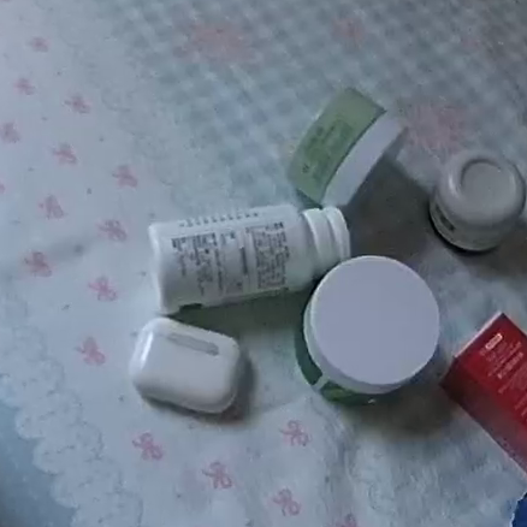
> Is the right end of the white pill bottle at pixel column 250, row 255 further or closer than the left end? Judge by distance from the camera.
further
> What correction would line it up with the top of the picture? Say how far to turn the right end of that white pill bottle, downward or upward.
turn it down by 9 deg
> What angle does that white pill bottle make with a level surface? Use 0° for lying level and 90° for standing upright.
1 deg
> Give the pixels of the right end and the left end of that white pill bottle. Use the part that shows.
column 350, row 238 and column 151, row 271
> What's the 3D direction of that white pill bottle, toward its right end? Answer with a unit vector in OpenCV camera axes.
x=0.96, y=-0.16, z=0.25
